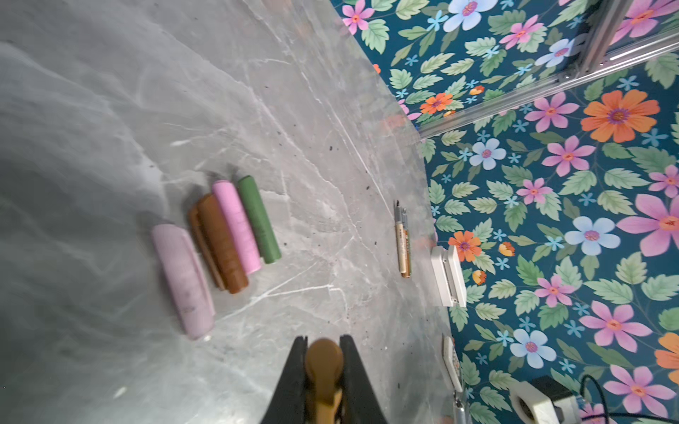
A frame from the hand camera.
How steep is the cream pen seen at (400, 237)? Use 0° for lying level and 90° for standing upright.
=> 1°
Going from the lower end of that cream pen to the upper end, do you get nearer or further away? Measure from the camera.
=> further away
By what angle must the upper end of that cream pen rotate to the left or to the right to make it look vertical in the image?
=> turn it 6° right
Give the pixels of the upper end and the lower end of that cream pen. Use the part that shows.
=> (396, 200) and (404, 274)
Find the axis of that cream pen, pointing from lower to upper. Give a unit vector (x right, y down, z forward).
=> (-0.03, -0.94, 0.33)
